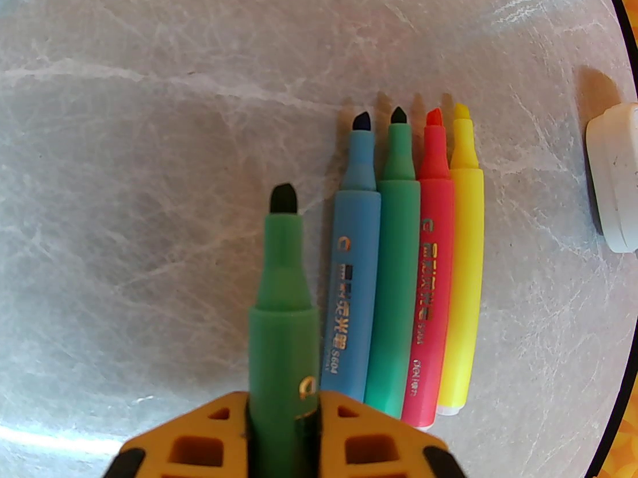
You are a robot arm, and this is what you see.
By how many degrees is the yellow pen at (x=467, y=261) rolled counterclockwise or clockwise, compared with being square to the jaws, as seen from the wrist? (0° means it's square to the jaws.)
2° clockwise
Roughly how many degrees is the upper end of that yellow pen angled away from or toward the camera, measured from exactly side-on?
4° toward
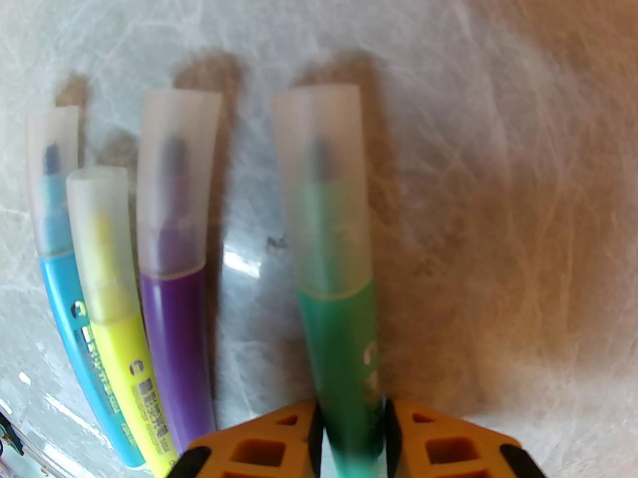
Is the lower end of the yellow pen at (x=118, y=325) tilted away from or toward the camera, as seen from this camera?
away
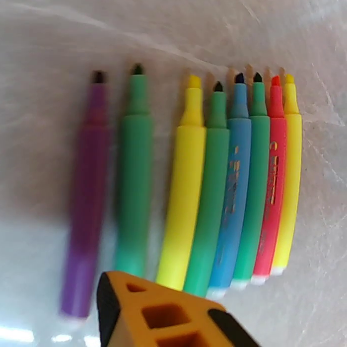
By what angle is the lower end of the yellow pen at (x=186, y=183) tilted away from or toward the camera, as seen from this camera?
0°
